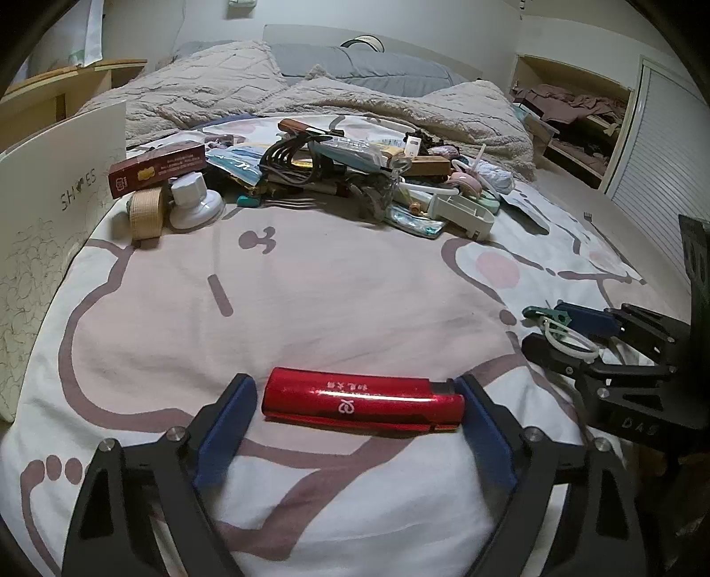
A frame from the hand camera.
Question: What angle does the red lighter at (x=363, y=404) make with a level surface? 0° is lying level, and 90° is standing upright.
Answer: 4 degrees.

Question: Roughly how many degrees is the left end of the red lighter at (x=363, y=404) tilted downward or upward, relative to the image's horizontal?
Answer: Up by 6 degrees.

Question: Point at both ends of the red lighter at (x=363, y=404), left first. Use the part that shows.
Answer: (x=263, y=390) and (x=464, y=409)

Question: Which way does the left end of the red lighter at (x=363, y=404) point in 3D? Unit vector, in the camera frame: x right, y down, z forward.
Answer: x=-0.99, y=-0.09, z=0.05

